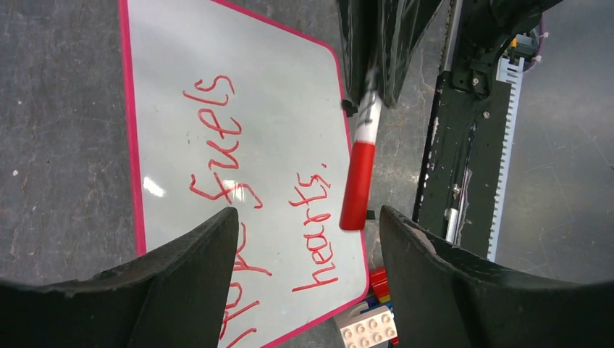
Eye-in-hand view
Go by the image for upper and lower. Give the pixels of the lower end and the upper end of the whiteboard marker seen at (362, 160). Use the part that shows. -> (350, 231) and (373, 88)
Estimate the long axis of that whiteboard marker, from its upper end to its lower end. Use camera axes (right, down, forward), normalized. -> [-0.16, 0.99, 0.00]
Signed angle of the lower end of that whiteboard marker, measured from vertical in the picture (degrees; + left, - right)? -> 9
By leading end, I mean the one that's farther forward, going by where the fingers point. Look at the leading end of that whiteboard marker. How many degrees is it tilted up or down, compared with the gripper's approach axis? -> 40 deg up
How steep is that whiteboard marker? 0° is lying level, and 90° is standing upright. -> 8 deg
